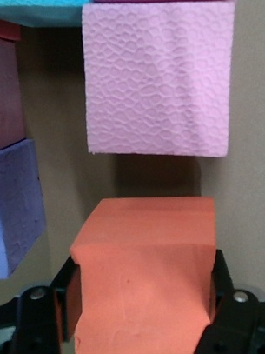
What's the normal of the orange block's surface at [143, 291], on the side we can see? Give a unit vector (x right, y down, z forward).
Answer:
x=-0.15, y=0.24, z=-0.96
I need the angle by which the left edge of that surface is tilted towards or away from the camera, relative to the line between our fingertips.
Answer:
2° away from the camera
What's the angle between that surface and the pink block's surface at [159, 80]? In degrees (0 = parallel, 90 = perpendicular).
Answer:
5°
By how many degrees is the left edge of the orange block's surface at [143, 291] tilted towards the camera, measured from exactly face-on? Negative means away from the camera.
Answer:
-7
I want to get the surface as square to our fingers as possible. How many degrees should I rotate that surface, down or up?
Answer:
turn it 4° up
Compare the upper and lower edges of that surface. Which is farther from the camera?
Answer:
the lower edge
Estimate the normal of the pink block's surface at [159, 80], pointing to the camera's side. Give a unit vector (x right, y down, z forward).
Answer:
x=-0.23, y=0.28, z=-0.93
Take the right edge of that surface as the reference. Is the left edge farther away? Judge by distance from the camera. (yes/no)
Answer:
yes
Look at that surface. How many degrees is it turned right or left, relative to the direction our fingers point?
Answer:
7° left
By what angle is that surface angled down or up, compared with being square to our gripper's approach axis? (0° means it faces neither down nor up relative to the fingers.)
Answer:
7° down
